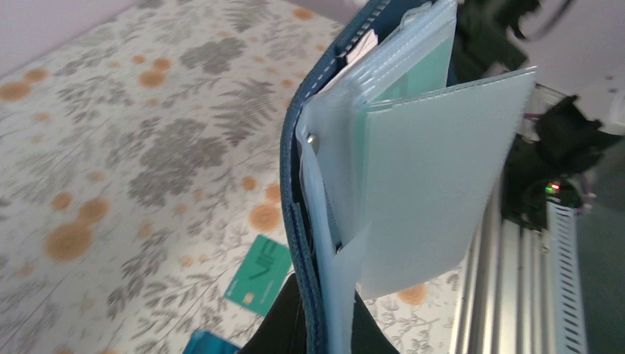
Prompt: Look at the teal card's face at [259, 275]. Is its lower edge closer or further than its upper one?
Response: closer

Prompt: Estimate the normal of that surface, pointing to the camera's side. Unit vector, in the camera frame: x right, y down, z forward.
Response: [0.20, -0.56, -0.80]

